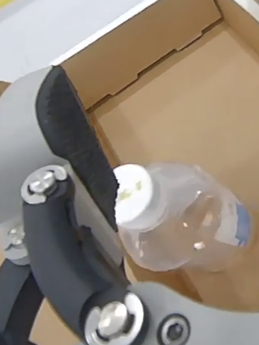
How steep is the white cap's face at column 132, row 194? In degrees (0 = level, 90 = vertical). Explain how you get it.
Normal (right, down, forward): [-0.43, -0.34, -0.83]
Up: [-0.45, -0.29, -0.84]
Result: 3 deg
